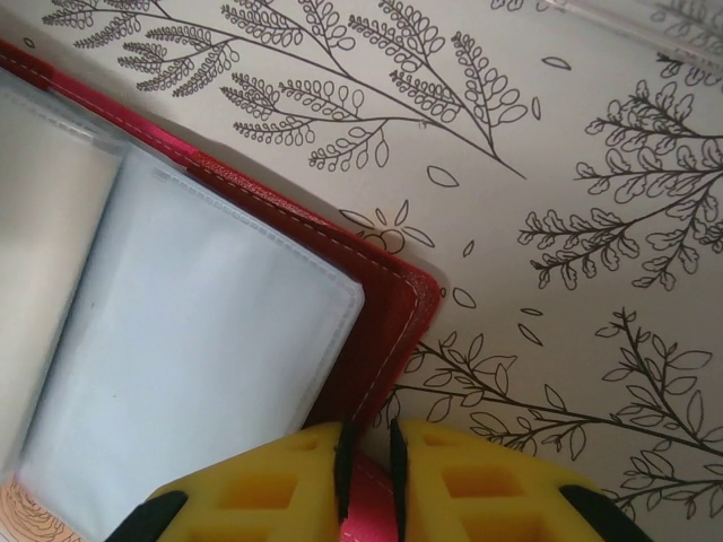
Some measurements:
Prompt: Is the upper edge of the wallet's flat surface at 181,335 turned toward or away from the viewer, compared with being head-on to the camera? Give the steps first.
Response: Normal (right, down, forward): x=-0.29, y=0.10, z=-0.95
Result: Toward the viewer.

